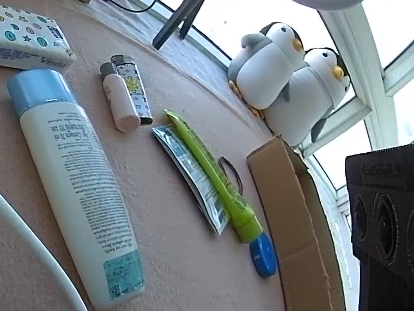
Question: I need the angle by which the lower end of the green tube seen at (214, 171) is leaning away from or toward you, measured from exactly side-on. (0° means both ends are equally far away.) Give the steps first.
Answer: Ends: lower (254, 240); upper (166, 108)
Axis, upper to lower (right, down, forward): x=0.60, y=0.80, z=0.04
Result: 5° away from me.

